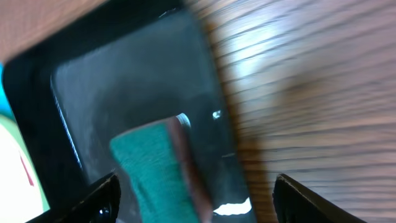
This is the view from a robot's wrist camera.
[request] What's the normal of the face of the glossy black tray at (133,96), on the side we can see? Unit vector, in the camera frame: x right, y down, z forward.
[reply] (-0.32, 0.20, -0.93)
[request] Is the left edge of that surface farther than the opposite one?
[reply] Yes.
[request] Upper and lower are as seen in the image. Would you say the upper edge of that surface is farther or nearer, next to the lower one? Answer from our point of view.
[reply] Nearer.
